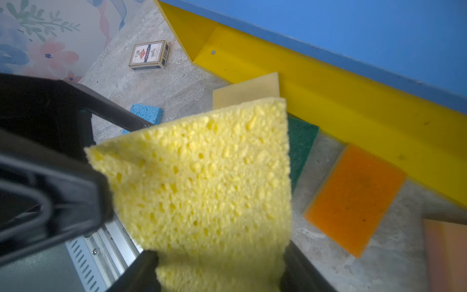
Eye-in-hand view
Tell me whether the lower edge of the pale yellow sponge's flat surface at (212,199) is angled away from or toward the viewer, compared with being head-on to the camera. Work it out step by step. Normal (right, down, forward): [0.08, 0.26, -0.96]
Result: away
